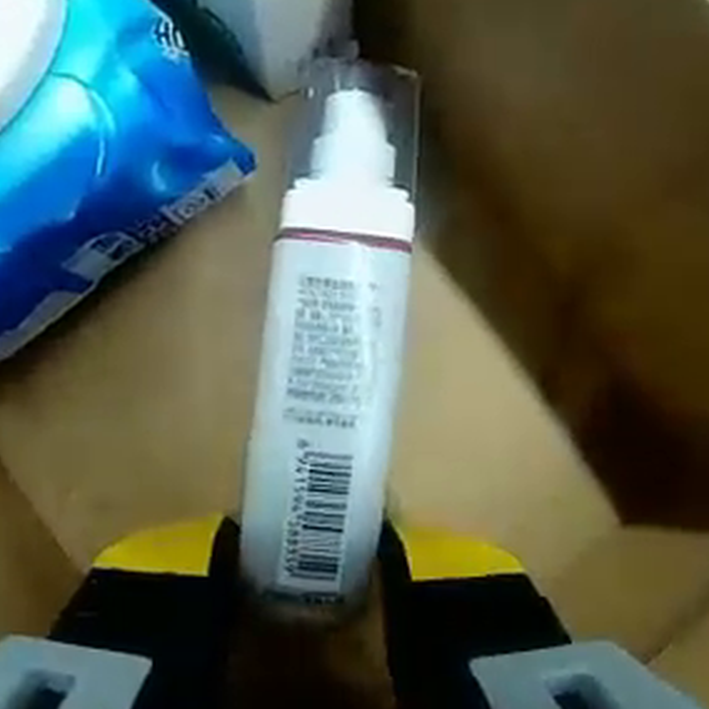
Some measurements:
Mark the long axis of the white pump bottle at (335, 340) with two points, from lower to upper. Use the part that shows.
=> (298, 617) and (363, 61)
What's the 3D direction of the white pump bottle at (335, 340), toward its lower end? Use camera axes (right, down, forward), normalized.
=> x=-0.11, y=0.99, z=-0.06
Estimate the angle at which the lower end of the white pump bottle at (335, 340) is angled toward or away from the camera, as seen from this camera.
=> 6 degrees toward the camera
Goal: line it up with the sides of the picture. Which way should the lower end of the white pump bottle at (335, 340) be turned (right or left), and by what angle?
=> turn it 7 degrees right
